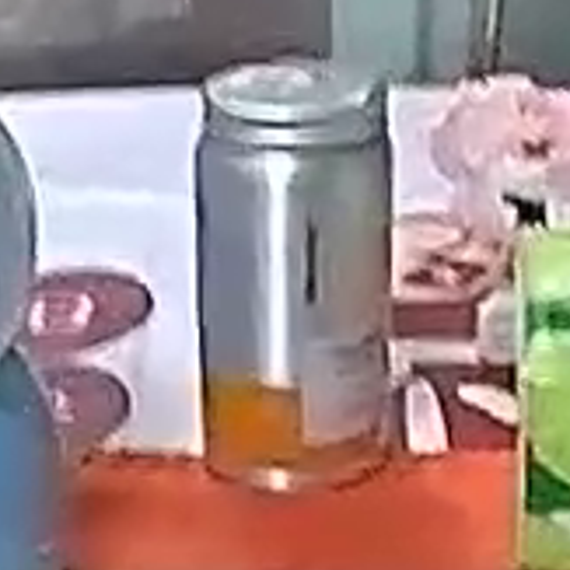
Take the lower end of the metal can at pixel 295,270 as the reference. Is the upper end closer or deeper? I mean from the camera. Closer
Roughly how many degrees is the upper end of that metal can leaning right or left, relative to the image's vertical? Left by 2 degrees
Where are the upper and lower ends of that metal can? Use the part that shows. 290,56 and 303,485
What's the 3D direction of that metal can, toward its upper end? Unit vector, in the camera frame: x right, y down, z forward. [-0.04, -0.94, -0.34]
